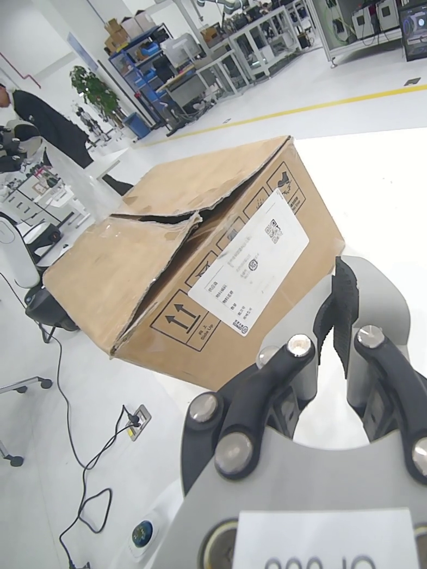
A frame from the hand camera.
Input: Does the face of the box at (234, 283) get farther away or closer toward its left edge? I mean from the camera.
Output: Closer.
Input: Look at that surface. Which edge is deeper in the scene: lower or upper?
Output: Lower.
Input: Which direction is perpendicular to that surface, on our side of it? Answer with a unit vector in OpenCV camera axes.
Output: (0.51, 0.20, -0.84)
